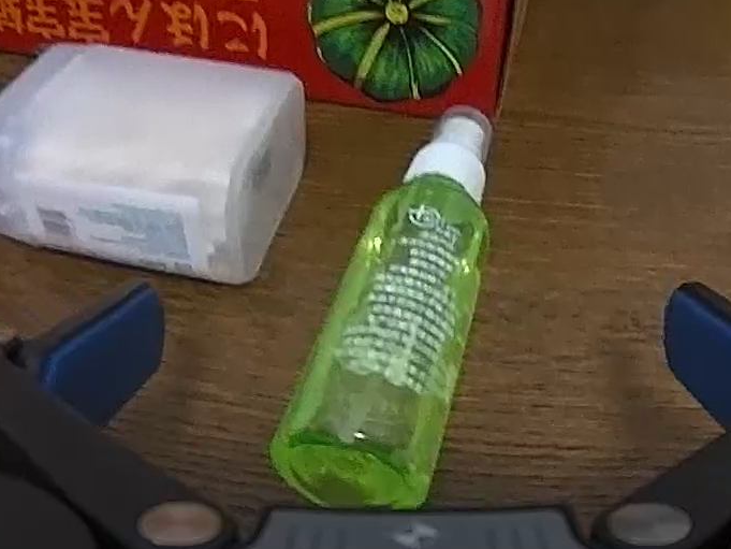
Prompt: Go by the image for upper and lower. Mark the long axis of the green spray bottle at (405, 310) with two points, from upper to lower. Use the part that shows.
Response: (461, 106) and (348, 512)

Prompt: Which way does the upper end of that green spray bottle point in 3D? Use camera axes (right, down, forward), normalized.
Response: (0.24, -0.69, 0.68)

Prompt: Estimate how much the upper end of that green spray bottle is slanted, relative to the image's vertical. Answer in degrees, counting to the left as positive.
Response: -16

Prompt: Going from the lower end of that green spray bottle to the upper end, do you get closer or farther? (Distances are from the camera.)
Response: farther

